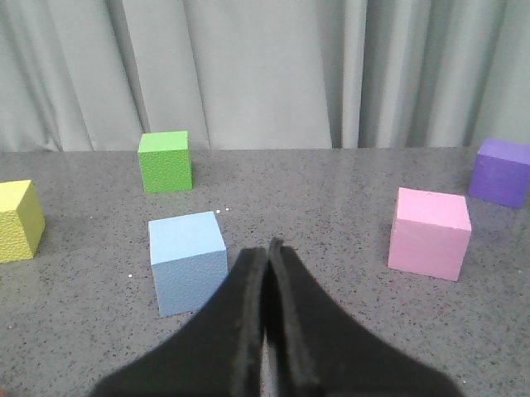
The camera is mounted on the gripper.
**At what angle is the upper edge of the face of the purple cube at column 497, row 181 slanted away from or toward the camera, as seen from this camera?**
Toward by 25°.

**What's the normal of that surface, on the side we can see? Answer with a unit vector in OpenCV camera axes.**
(-0.58, 0.44, -0.68)

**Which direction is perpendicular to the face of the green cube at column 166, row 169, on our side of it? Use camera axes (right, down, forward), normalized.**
(0.19, 0.54, -0.82)

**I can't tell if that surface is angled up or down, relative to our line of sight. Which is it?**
Down.

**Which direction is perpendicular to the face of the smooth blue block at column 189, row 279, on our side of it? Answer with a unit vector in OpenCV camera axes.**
(0.27, 0.51, -0.82)

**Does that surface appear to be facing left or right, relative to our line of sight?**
Right.

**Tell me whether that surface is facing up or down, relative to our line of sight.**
Down.

